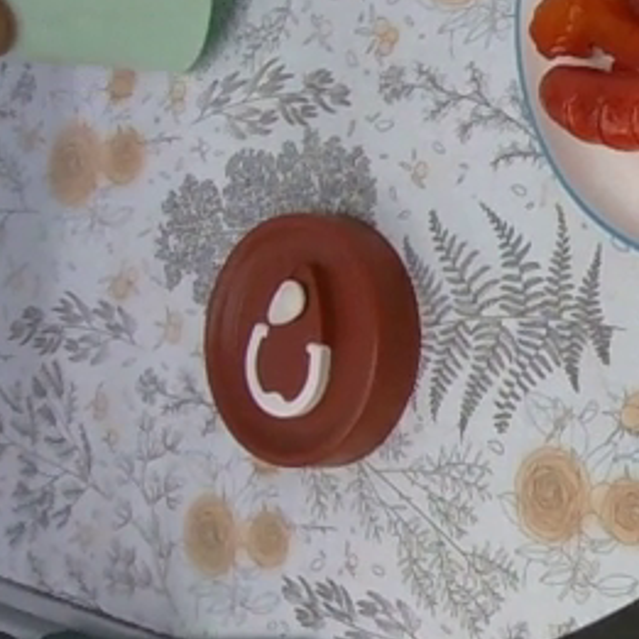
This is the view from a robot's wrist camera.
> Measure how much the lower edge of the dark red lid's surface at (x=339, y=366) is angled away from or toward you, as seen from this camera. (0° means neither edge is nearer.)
Toward by 1°.
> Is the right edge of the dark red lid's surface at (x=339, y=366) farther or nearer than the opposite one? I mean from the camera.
Nearer.
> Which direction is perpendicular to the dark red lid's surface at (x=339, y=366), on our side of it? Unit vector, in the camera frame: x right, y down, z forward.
[-0.79, -0.04, -0.61]
